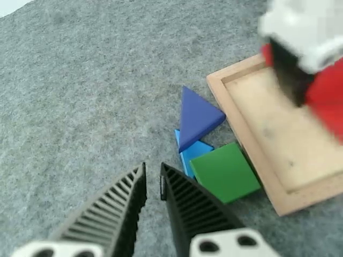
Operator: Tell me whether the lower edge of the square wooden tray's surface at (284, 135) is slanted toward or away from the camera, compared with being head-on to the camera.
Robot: Toward.
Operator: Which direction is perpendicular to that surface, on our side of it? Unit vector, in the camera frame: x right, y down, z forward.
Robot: [-0.20, -0.50, -0.84]
